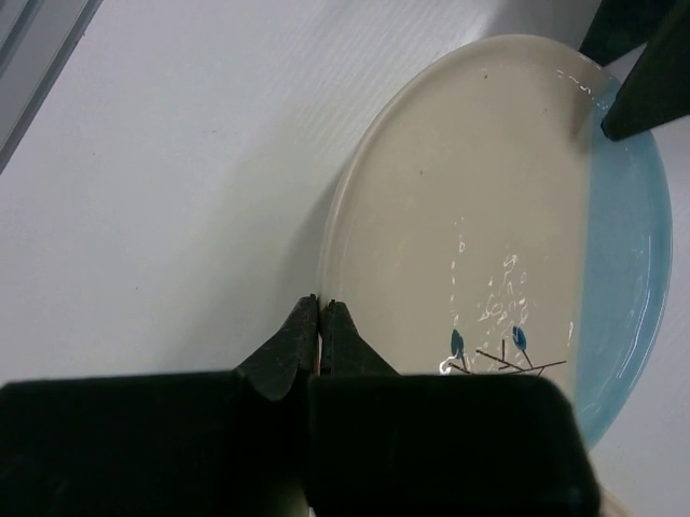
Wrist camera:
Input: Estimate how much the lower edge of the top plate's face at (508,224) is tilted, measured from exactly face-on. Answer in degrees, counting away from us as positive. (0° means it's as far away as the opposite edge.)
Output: 1
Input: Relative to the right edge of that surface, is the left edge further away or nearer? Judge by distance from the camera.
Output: nearer
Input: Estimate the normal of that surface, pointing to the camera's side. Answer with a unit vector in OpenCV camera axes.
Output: x=0.40, y=0.08, z=-0.91
